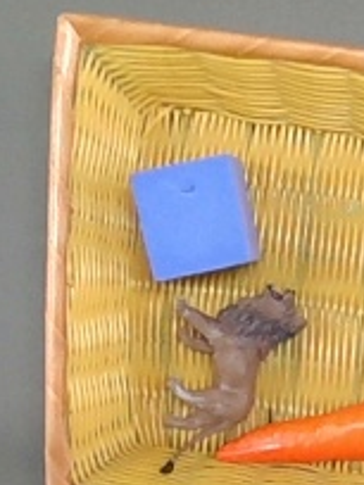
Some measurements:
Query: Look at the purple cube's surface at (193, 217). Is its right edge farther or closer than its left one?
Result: closer
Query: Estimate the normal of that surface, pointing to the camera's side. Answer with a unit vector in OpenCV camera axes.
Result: x=-0.22, y=-0.06, z=-0.97
